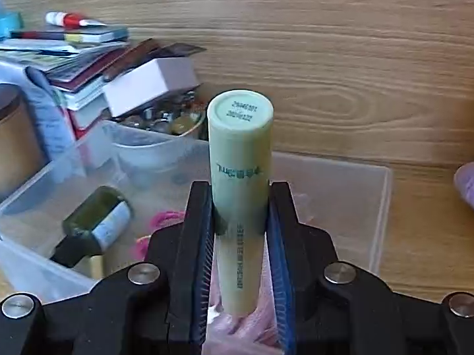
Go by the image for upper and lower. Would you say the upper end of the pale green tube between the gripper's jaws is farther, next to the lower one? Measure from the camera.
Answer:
No.
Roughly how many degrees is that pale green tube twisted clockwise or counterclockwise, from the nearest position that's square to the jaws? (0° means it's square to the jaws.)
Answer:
0°.
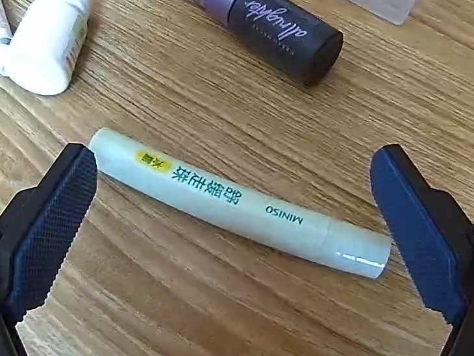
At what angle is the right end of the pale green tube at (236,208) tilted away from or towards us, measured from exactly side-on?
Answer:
Towards us by 5°.
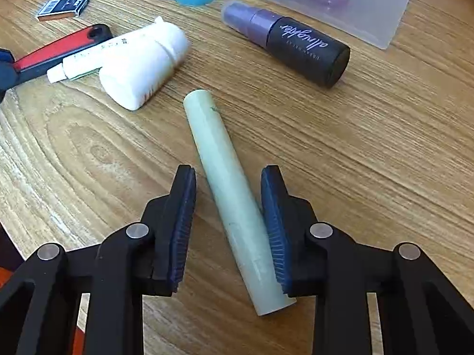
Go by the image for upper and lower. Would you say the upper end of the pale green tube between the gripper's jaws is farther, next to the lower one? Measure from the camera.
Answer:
Yes.
